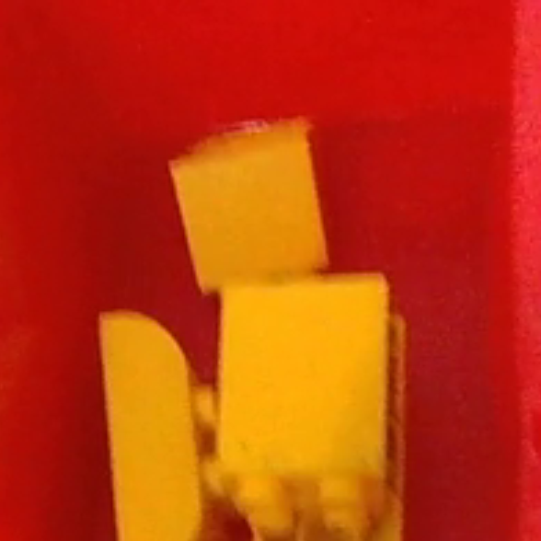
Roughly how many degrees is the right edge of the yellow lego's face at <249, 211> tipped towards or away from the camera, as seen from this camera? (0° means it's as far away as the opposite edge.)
Towards the camera by 6°.
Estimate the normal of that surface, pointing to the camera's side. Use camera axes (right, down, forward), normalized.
[-0.08, 0.17, -0.98]
